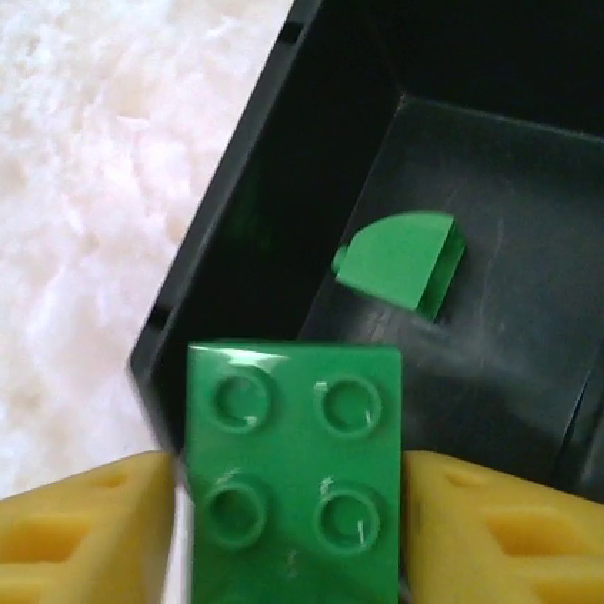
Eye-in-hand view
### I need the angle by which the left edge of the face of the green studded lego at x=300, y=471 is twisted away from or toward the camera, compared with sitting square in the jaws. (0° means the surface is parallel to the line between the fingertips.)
away by 1°

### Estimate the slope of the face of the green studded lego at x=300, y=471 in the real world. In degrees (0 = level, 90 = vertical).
26°

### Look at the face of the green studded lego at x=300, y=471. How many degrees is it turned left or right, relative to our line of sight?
right by 1°

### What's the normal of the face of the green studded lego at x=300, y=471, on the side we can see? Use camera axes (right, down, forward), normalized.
x=0.02, y=-0.03, z=-1.00

